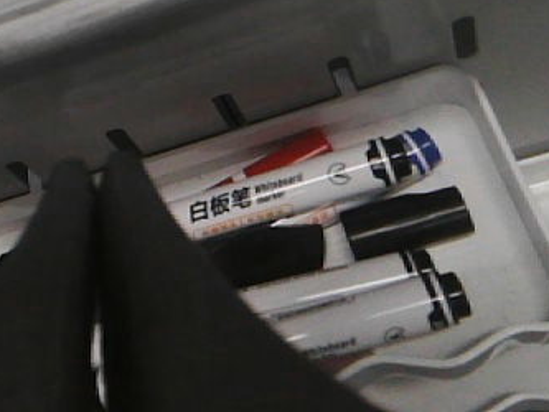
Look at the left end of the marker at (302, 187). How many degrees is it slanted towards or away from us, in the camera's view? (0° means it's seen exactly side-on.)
0 deg
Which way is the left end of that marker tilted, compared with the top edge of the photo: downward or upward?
downward
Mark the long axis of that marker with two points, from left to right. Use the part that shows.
(174, 225) and (437, 148)
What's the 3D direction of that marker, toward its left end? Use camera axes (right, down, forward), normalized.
[-0.95, 0.30, 0.03]
